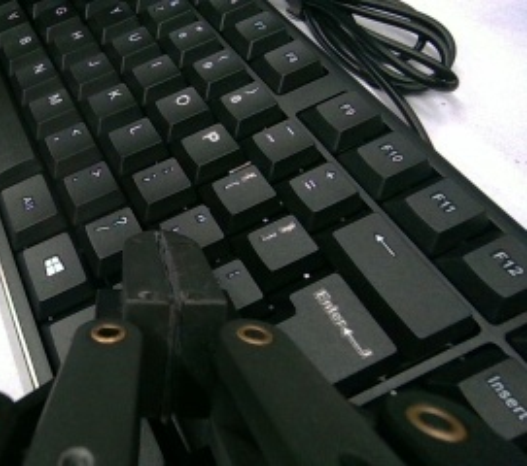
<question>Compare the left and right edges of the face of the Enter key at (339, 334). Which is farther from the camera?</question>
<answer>the right edge</answer>
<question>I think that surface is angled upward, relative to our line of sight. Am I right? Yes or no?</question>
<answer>yes</answer>
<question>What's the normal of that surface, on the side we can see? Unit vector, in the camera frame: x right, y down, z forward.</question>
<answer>x=0.14, y=-0.47, z=-0.87</answer>
